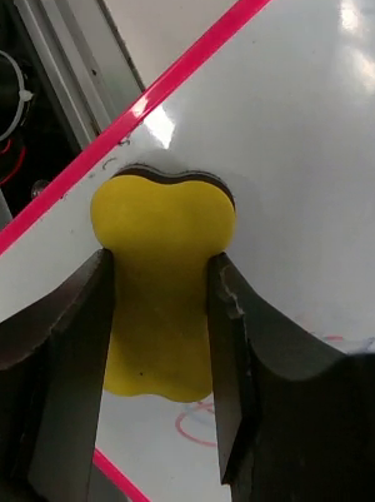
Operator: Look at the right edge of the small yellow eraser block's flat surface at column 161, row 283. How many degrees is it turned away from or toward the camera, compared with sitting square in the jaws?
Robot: toward the camera by 2°
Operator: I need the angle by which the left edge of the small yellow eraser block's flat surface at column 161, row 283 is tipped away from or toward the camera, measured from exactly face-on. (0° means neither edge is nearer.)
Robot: away from the camera by 5°
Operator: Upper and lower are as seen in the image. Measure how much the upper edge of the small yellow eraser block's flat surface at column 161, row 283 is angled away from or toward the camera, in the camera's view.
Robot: toward the camera by 25°
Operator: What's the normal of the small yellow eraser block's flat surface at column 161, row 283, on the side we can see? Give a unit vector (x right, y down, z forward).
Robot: x=-0.03, y=0.37, z=-0.93
